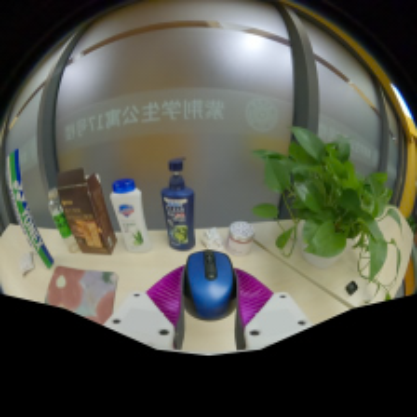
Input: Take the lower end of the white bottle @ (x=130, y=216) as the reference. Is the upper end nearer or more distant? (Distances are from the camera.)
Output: nearer
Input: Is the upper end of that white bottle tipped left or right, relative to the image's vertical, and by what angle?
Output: 15 degrees left
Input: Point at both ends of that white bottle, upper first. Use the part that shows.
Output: (x=122, y=179) and (x=141, y=252)
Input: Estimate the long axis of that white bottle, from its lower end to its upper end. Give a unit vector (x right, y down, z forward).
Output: (-0.01, -0.88, -0.47)
